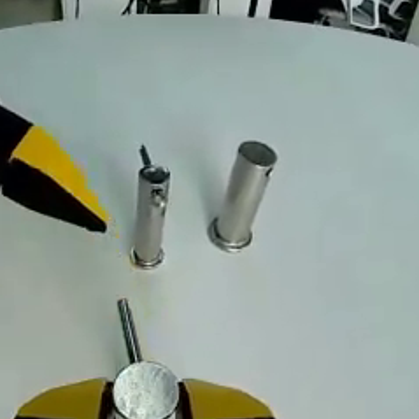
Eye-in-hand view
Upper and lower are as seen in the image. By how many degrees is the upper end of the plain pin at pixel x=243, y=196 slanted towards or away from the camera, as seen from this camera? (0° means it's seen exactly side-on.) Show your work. Ends: upper x=261, y=141; lower x=224, y=250
Axis, lower to upper (right, down, forward): x=0.19, y=-0.69, z=-0.70
Result: Towards by 42°.
